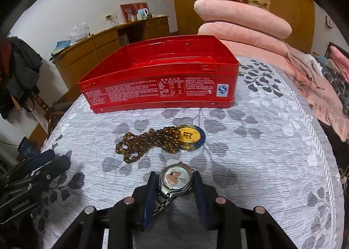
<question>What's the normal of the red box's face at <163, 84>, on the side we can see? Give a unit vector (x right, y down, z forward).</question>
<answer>[-0.10, 0.73, -0.68]</answer>
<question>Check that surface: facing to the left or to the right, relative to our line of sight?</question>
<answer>to the left</answer>
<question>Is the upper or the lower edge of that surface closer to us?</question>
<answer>the upper edge</answer>
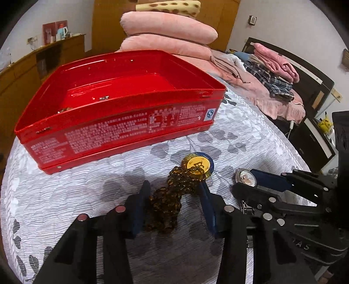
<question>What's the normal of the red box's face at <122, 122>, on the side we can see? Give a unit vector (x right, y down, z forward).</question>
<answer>[0.46, 0.70, -0.54]</answer>
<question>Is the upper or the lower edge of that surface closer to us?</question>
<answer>the upper edge</answer>
